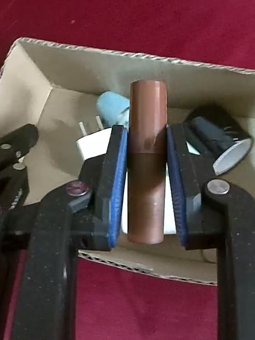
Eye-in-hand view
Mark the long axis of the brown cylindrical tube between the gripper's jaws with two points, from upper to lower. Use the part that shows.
(148, 79) and (144, 244)
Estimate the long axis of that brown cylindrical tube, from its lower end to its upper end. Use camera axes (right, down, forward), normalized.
(0.03, -1.00, -0.09)
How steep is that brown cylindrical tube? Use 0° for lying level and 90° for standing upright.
14 deg
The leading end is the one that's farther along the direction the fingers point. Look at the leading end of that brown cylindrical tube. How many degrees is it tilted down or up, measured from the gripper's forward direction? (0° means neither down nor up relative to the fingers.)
58 deg up
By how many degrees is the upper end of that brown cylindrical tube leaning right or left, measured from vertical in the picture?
1 deg right
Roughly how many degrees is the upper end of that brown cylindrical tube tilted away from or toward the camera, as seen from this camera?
4 deg toward
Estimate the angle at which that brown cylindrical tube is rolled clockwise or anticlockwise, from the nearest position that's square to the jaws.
1 deg clockwise
